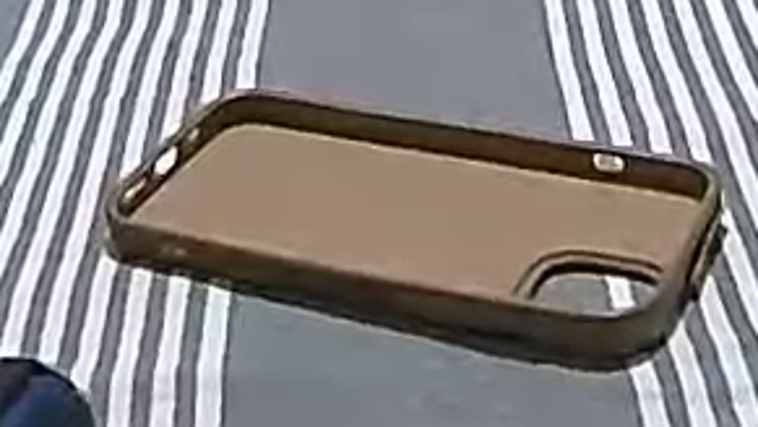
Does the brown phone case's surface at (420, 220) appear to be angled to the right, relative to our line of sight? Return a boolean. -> false
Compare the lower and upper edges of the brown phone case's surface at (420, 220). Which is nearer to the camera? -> lower
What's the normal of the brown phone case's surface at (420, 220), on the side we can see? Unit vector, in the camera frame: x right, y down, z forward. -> x=-0.11, y=-0.83, z=-0.54
